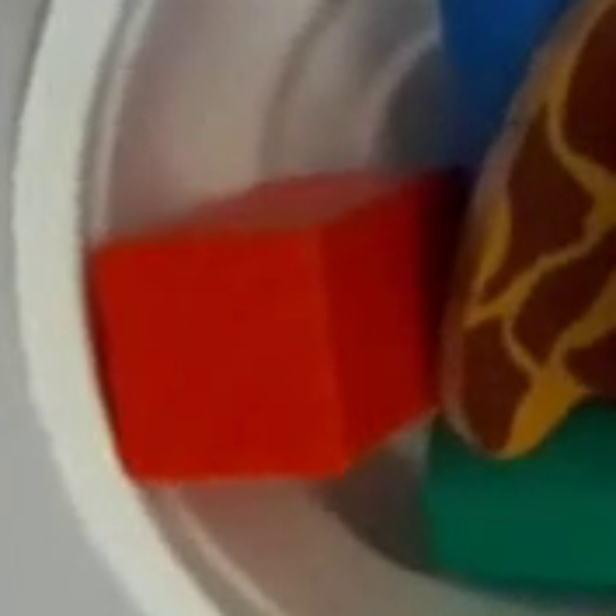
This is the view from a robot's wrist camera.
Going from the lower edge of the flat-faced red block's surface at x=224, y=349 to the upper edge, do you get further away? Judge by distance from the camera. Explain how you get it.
Normal (right, down, forward): x=-0.42, y=0.15, z=-0.89
Result: no
